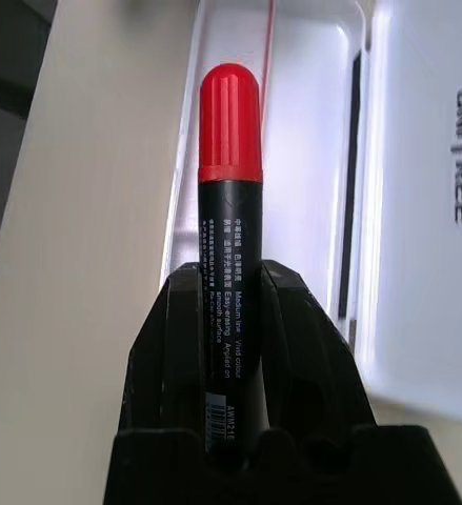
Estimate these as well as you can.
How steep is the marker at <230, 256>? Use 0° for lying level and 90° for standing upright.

4°.

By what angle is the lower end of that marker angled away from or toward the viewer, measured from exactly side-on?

Toward by 5°.

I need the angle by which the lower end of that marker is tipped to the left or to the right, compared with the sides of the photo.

Right by 1°.

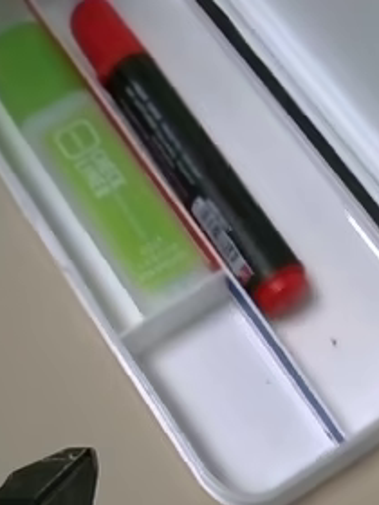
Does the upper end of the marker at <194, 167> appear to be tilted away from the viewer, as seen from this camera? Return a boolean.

True

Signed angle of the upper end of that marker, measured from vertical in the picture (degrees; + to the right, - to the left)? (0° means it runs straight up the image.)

-37

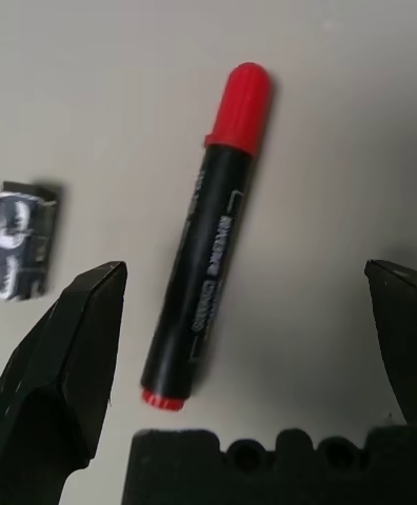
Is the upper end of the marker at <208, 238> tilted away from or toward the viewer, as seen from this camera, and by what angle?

Away by 2°.

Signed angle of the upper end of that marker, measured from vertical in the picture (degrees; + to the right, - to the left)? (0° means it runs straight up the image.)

15

